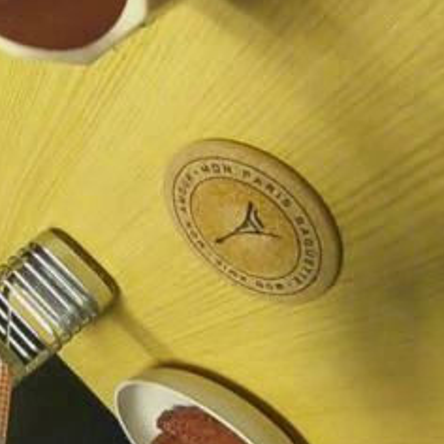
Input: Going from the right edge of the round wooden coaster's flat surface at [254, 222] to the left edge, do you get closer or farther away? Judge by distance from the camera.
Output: Farther away.
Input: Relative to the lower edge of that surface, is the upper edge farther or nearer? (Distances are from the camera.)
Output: Nearer.
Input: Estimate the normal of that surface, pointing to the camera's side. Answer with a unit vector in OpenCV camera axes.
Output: (-0.57, 0.56, -0.60)
